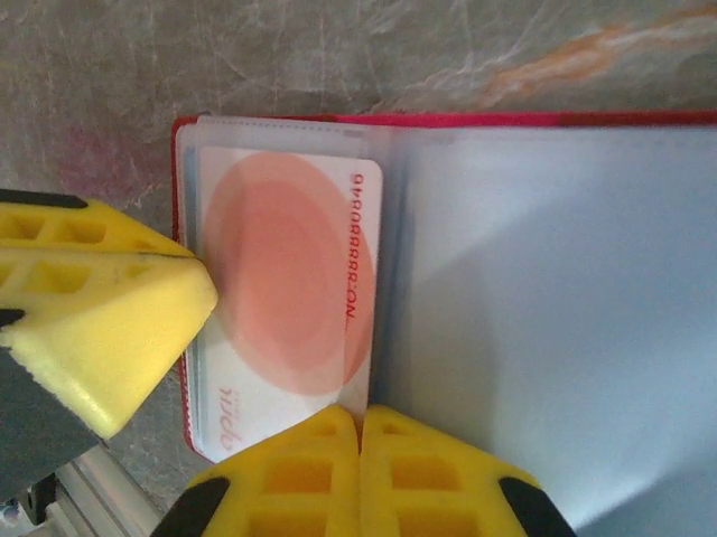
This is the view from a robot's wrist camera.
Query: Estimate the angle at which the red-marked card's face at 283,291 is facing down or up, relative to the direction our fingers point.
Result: 14° up
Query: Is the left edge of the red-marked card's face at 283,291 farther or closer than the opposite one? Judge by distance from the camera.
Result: Farther
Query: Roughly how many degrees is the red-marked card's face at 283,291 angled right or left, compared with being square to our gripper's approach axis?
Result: 35° left
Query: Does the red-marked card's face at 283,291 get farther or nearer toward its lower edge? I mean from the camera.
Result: Farther
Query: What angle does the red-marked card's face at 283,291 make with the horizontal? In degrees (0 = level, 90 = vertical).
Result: 2°
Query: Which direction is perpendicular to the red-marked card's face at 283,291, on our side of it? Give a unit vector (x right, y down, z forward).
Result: x=-0.57, y=0.18, z=-0.80
